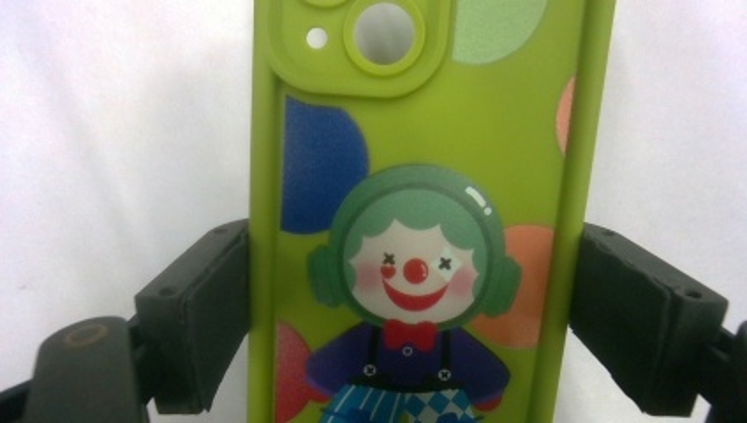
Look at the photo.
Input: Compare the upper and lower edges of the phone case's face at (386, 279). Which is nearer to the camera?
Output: upper
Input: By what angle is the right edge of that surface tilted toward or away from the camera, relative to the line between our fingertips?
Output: 0°
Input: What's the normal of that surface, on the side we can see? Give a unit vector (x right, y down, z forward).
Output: (0.01, 0.16, -0.99)
